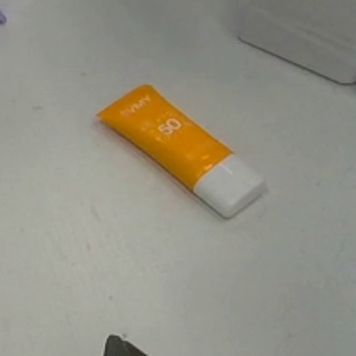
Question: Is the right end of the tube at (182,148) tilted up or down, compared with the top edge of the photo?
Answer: Down

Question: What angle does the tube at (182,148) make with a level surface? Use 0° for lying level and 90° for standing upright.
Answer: 1 degree

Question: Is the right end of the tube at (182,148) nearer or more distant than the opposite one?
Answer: Nearer

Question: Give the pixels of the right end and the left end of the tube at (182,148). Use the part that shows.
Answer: (252,205) and (113,93)

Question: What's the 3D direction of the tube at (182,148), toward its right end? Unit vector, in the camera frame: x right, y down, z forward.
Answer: x=0.67, y=0.58, z=-0.45

